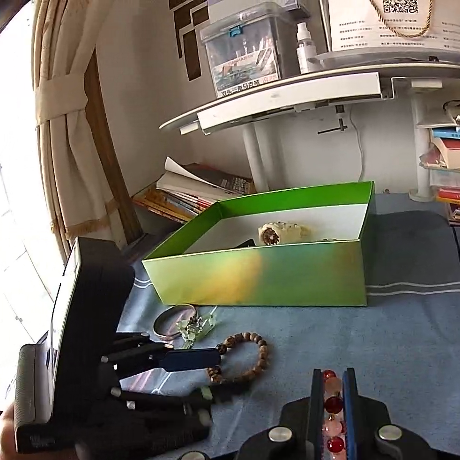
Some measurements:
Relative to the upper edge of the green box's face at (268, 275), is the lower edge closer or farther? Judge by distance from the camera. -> Farther
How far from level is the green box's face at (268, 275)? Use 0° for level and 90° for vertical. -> 90°
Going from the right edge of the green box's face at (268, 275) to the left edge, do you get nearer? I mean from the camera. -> No
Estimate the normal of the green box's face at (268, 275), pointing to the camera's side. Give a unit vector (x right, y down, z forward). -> [-0.46, 0.43, -0.78]
